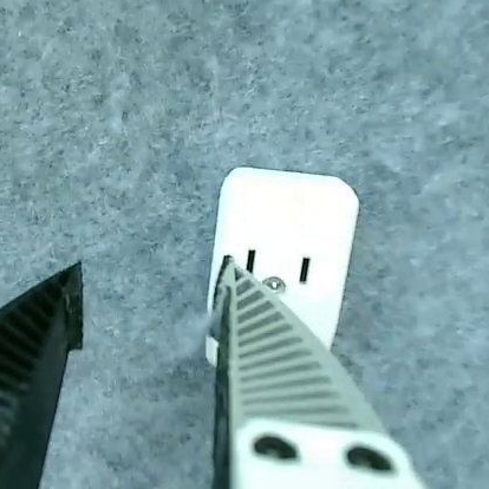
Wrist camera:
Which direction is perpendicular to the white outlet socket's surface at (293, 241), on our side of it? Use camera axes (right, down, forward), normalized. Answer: x=0.14, y=0.24, z=-0.96
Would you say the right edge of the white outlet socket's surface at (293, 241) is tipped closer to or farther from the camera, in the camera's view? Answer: Farther from the camera.
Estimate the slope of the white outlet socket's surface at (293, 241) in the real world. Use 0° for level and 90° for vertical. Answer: 3 deg.
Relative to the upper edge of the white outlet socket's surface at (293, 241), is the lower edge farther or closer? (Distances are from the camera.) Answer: Farther.
